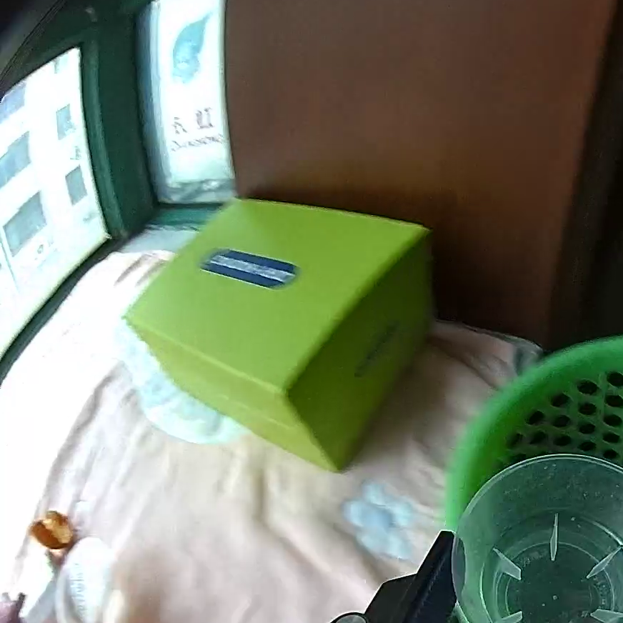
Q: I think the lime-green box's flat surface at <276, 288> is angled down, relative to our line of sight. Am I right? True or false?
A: False
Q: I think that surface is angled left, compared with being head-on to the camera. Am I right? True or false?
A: True
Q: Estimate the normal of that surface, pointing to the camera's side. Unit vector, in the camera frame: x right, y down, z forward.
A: [-0.32, -0.71, -0.63]
